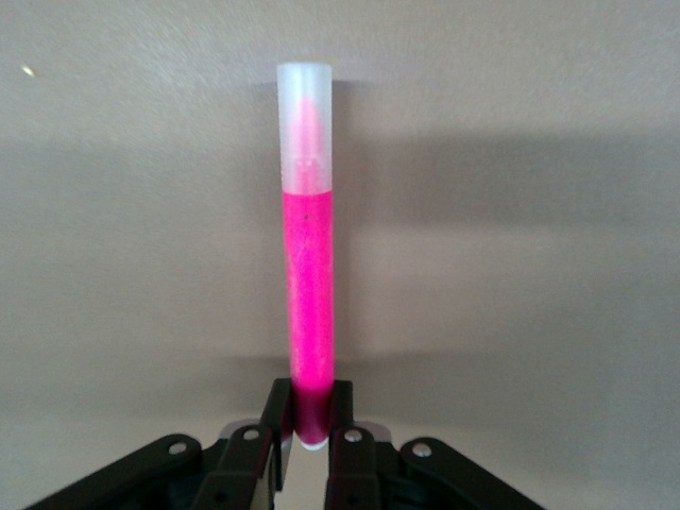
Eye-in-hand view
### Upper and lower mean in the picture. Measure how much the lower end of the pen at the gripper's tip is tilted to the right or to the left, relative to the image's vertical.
1 degree right

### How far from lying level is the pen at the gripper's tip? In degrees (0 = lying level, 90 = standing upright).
0 degrees

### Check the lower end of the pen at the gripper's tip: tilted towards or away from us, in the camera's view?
Away

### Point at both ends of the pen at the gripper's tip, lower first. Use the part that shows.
<314, 449> and <304, 63>

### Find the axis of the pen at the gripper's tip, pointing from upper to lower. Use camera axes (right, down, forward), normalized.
(0.00, 0.95, 0.30)

